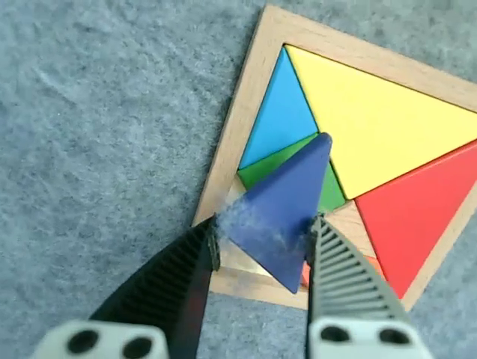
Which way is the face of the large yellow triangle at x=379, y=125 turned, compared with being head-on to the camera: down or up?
Down.

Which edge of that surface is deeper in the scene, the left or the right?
Right.

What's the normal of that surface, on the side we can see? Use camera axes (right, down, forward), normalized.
(0.11, 0.34, -0.93)

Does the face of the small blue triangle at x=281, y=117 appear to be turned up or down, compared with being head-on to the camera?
Down.

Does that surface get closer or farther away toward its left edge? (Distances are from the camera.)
Closer.

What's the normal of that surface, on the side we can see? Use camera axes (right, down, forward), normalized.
(0.07, 0.34, -0.94)

